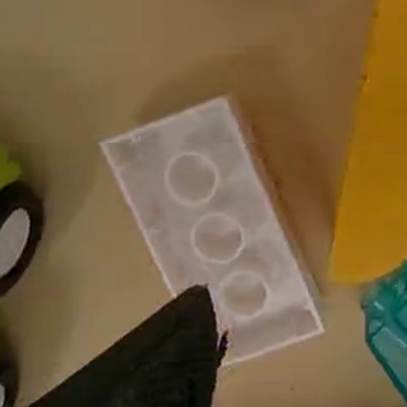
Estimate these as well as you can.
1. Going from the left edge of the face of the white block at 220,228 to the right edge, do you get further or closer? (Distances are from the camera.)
Closer
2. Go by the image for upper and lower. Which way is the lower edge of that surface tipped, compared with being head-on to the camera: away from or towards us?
Away
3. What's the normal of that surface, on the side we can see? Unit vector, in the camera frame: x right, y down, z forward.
[-0.20, 0.26, -0.94]
